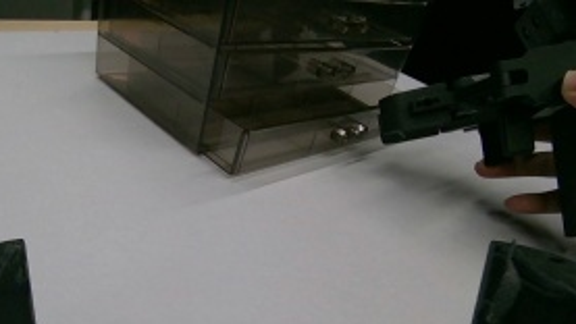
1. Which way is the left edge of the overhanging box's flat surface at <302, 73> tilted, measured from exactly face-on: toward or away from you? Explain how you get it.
Normal (right, down, forward): [0.72, 0.47, -0.51]
Result: Toward.
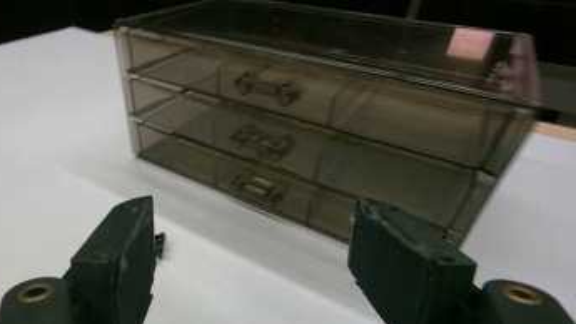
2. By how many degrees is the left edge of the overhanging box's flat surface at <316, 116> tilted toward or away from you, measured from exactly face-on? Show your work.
Normal (right, down, forward): [-0.41, 0.39, -0.82]
Result: 21 degrees away.
